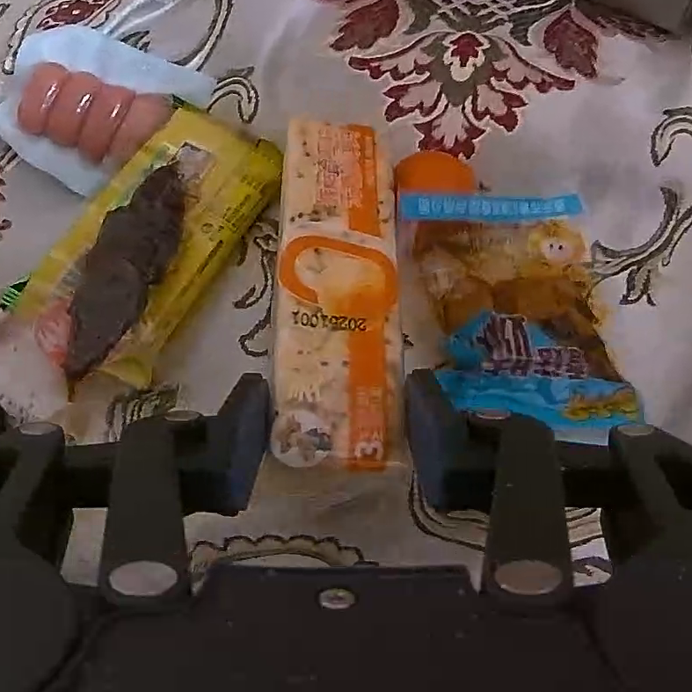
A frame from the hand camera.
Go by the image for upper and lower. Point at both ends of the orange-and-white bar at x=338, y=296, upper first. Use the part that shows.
x=343, y=121 and x=334, y=470
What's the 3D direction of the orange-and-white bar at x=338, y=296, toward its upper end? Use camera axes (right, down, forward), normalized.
(0.02, -0.86, 0.51)
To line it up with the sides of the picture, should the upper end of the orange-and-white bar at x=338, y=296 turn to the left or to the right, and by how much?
turn it 2 deg to the left
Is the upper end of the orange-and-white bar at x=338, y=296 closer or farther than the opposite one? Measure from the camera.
farther
